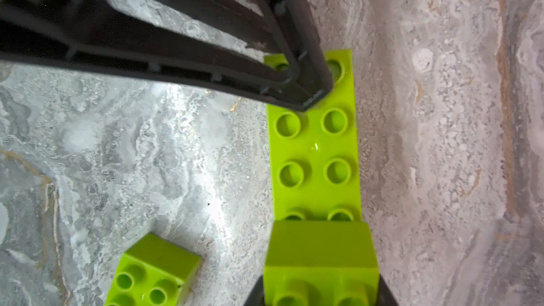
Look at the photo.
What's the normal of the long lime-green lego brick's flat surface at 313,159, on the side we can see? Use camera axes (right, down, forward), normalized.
x=-0.19, y=0.15, z=-0.97
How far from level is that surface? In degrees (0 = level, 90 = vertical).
4°
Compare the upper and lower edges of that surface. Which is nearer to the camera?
The upper edge
